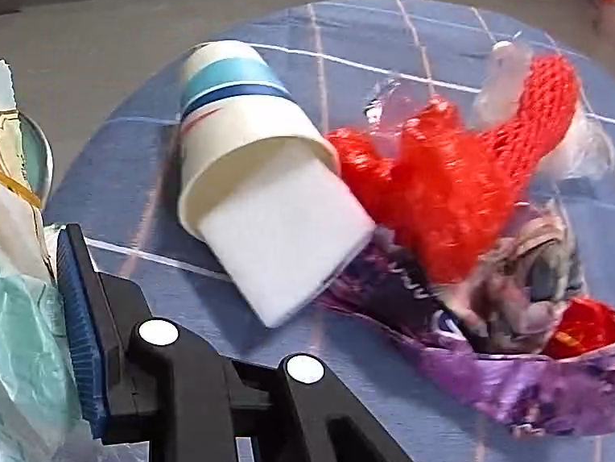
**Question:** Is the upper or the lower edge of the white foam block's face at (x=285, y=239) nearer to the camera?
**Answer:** lower

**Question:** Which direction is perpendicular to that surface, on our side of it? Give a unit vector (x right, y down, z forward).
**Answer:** [-0.09, -0.25, -0.96]

